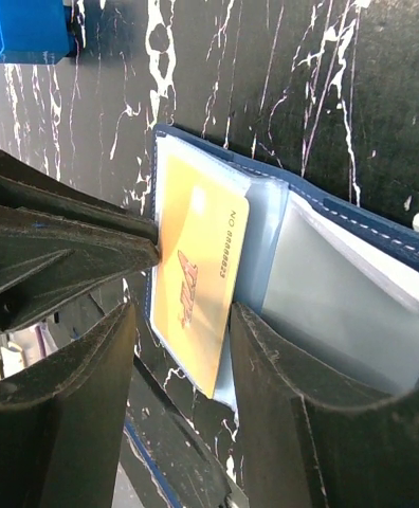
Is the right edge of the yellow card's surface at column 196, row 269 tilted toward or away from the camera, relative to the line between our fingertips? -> toward the camera
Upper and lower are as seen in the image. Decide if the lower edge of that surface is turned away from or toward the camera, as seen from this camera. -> away from the camera
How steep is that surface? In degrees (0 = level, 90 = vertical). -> 3°
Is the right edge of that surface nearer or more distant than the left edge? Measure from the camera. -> nearer
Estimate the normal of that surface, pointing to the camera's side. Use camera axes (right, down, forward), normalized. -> x=-0.82, y=0.15, z=-0.55
